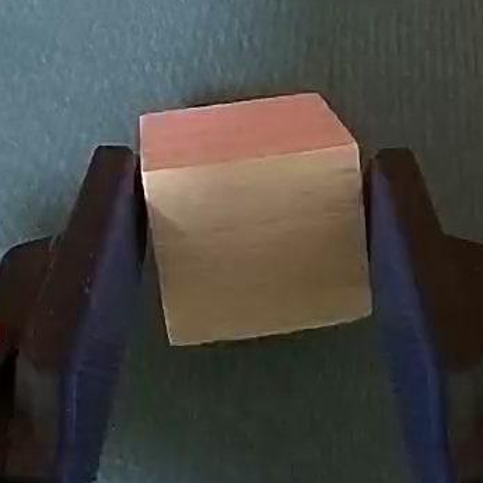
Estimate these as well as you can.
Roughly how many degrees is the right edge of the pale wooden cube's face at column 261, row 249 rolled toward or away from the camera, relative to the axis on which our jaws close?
3 degrees away from the camera
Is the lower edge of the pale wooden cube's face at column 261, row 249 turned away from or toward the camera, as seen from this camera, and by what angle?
28 degrees away from the camera
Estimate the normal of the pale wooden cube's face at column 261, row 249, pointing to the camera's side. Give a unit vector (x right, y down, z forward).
[0.04, 0.46, -0.89]
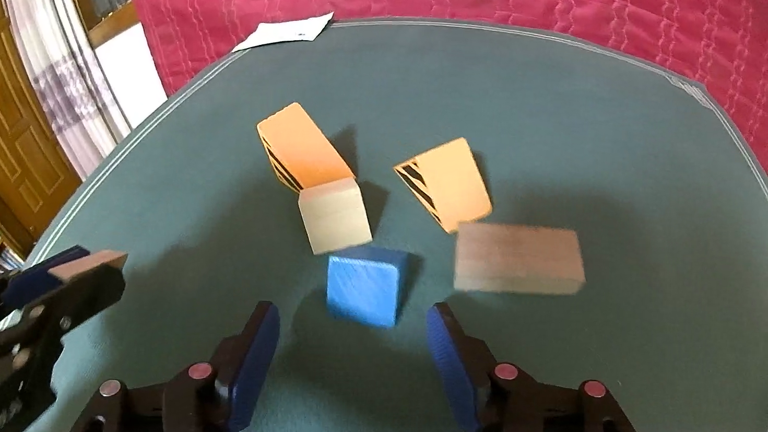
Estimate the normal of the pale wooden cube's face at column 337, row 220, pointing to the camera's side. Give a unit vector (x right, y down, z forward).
[0.21, 0.24, -0.95]
